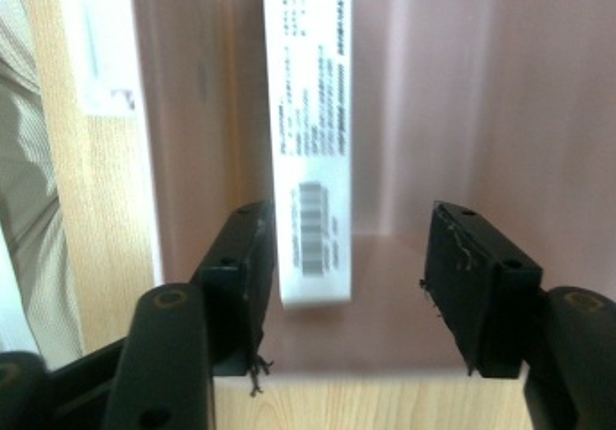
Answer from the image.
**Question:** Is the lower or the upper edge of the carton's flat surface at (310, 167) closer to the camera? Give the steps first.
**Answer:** Normal (right, down, forward): (0.02, 0.28, -0.96)
Result: upper

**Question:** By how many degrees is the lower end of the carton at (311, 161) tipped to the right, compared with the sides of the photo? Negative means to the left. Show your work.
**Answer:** Ends: lower (312, 307); upper (310, 0)
Result: 0

